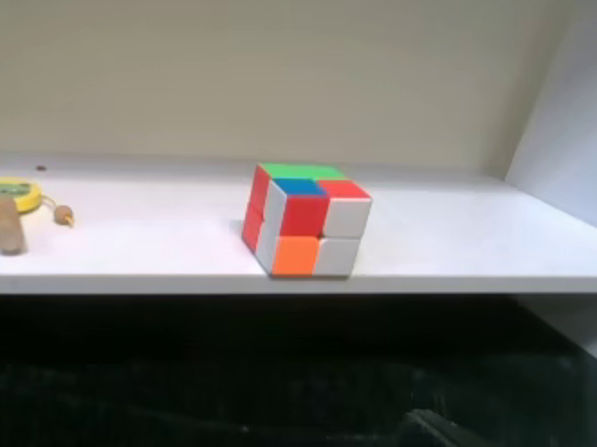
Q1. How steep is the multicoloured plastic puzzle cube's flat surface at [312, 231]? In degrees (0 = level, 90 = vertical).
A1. 87°.

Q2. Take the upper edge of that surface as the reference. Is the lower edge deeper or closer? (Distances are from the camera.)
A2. Deeper.

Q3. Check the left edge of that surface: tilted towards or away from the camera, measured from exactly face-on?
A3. Towards the camera.

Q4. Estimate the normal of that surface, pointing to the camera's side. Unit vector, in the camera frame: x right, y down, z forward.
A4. x=0.34, y=0.40, z=-0.85

